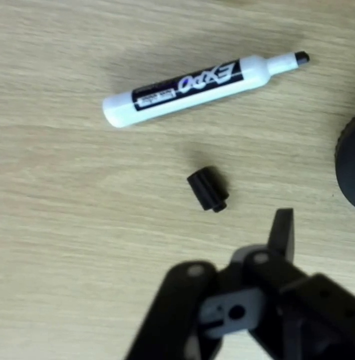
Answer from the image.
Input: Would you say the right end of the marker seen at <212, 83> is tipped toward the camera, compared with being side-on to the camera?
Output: yes
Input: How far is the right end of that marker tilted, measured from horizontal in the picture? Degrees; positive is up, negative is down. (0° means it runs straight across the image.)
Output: 17
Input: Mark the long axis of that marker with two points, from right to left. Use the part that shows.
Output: <308, 53> and <105, 116>
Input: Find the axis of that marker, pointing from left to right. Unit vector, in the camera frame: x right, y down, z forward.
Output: [0.87, -0.28, -0.41]
